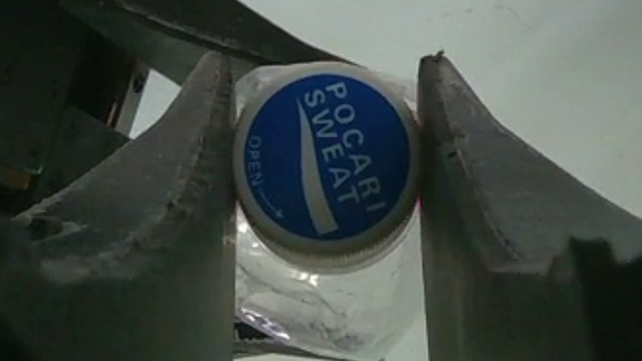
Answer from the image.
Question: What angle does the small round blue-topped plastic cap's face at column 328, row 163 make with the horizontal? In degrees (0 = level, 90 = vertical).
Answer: 20°

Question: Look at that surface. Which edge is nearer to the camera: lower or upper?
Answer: the lower edge

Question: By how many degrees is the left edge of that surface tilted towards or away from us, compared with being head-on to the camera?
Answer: towards us by 1°

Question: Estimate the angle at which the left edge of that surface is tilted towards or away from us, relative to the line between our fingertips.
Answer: towards us by 3°

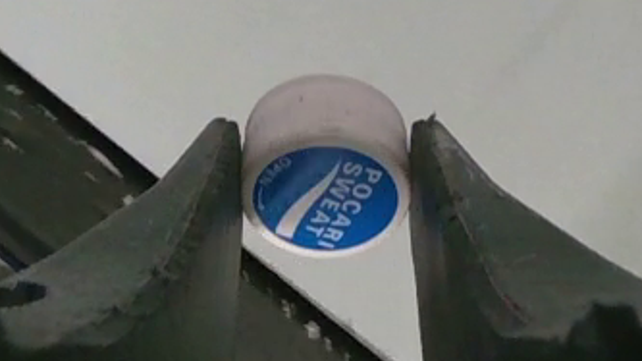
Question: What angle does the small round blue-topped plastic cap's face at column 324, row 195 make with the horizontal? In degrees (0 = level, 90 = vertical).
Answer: 26°

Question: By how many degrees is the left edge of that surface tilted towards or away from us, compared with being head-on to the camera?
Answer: towards us by 2°

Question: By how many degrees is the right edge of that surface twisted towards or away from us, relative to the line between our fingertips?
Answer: away from us by 2°

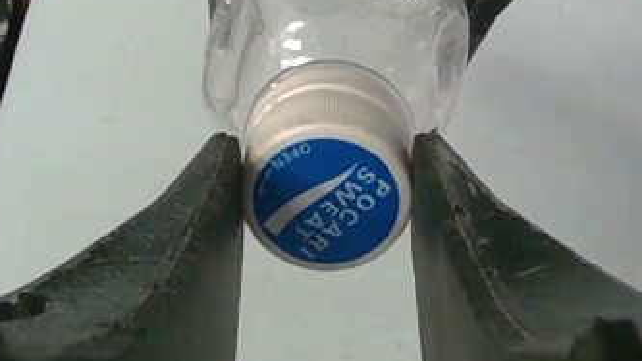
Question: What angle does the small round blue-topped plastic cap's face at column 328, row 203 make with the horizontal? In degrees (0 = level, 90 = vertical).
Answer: 37°

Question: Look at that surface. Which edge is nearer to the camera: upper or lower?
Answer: the upper edge

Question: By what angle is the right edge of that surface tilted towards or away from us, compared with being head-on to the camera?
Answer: 0°

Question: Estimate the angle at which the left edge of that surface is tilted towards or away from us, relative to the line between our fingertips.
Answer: towards us by 1°

